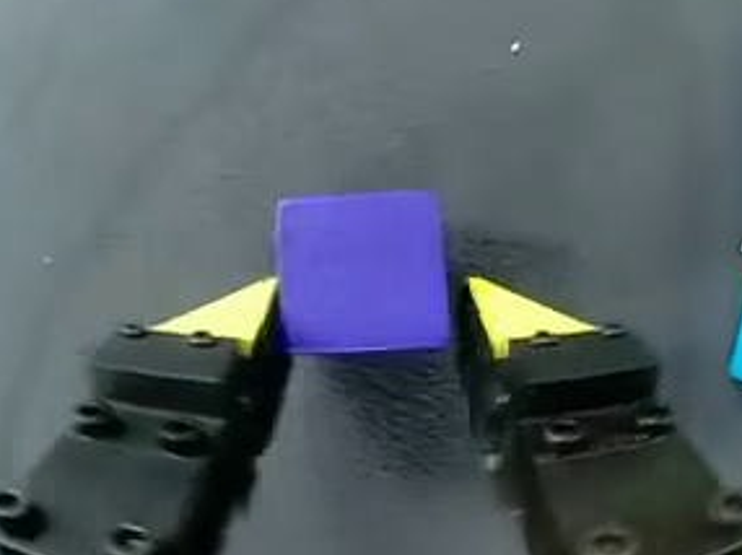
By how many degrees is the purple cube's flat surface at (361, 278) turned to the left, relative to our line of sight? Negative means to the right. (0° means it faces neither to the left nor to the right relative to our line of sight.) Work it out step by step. Normal (right, down, forward): (-0.05, -0.09, -0.99)
Result: 4
